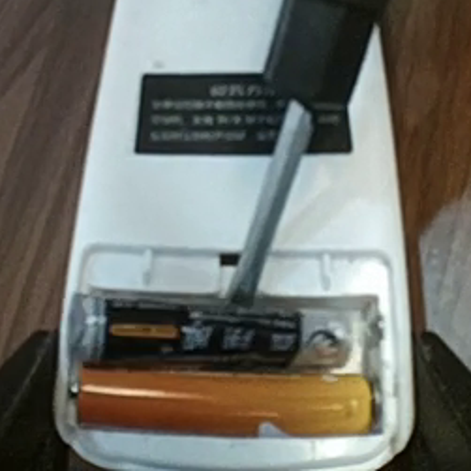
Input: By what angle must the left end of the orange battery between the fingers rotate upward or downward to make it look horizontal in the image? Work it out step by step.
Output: Ends: left <77, 394>; right <372, 404>
Result: turn it down by 2°
